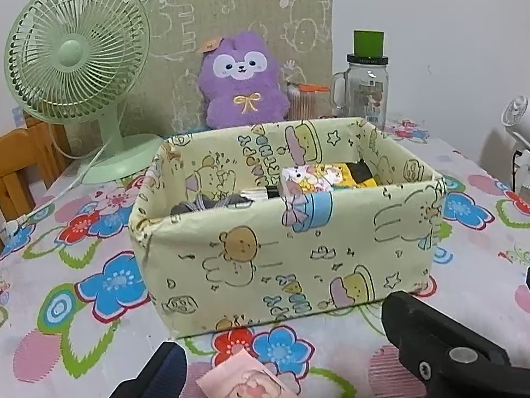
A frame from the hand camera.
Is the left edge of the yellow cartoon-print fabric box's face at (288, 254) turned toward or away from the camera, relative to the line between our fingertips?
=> Toward.
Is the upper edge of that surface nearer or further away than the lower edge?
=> Nearer.
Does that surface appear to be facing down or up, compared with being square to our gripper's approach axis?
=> Down.
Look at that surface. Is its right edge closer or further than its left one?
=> Further.
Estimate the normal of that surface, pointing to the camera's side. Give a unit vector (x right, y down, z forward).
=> (0.17, 0.49, -0.86)
